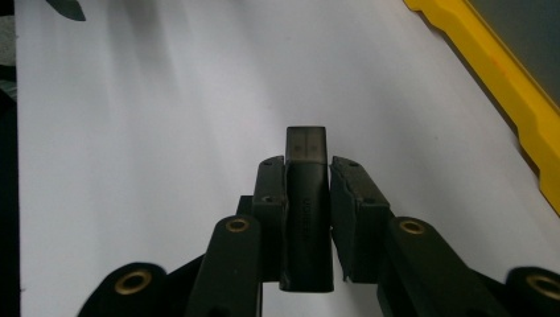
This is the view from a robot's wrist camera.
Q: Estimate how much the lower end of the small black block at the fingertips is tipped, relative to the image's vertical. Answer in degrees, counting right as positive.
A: 1
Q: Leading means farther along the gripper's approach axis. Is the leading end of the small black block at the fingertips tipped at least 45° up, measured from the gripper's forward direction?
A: yes
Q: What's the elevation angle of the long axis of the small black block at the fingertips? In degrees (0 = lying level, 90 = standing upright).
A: 4°
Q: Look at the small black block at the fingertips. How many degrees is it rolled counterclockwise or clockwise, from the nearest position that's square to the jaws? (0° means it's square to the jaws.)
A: 0°
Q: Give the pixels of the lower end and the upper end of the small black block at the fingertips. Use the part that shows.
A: x=308, y=292 and x=306, y=127
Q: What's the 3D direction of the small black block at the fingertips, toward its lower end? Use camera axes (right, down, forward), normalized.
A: [-0.01, 0.96, -0.29]
